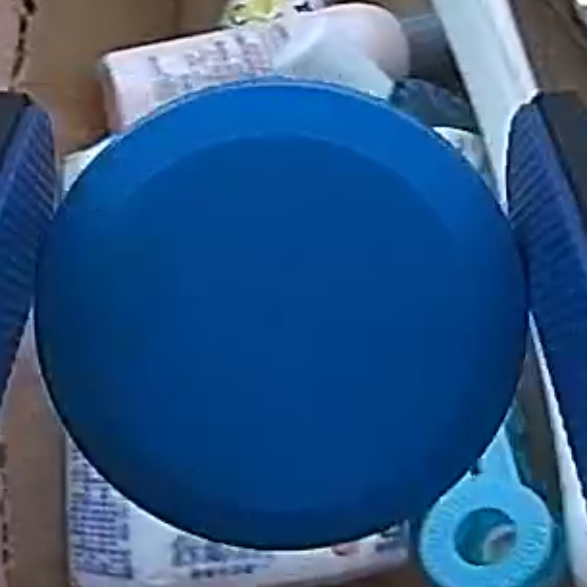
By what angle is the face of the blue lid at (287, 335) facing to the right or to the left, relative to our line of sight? 1° left
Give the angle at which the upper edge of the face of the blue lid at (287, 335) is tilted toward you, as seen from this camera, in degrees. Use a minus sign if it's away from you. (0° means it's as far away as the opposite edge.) 11
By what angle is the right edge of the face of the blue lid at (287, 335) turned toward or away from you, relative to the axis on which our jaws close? 1° toward
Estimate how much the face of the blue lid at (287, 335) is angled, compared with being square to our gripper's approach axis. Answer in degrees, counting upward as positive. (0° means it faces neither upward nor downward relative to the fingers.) 29
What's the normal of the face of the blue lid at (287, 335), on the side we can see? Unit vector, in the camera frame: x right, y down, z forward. (-0.01, 0.16, -0.99)
